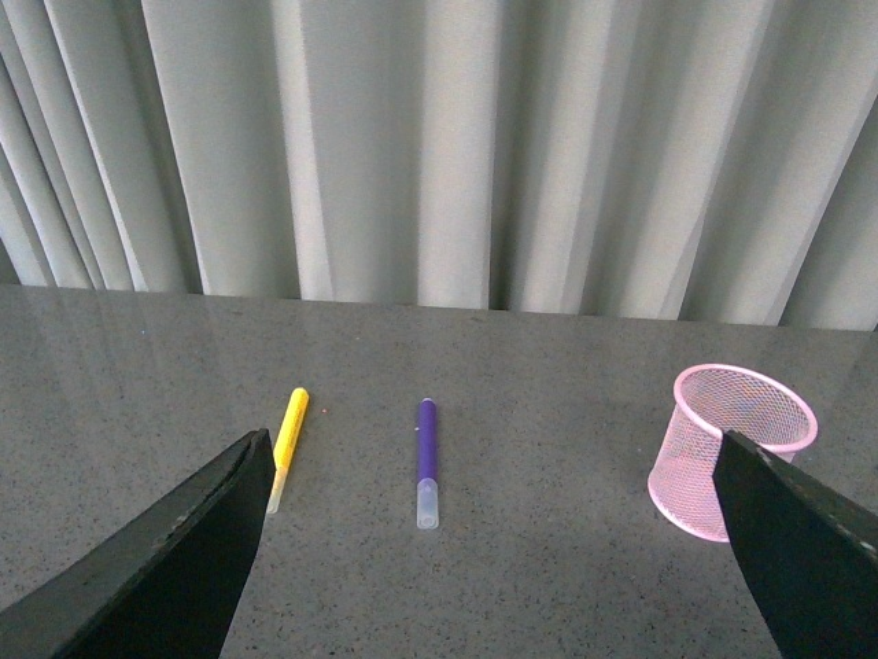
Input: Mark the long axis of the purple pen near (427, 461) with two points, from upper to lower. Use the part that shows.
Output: (427, 398) and (427, 527)
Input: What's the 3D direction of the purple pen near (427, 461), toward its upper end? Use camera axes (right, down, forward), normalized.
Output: x=-0.02, y=-0.50, z=0.86
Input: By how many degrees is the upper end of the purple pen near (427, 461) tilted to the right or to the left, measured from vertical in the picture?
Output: 0 deg.
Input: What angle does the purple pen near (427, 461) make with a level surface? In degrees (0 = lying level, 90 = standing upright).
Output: 0 deg.
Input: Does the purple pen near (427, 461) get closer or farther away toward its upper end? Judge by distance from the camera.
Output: Farther away.
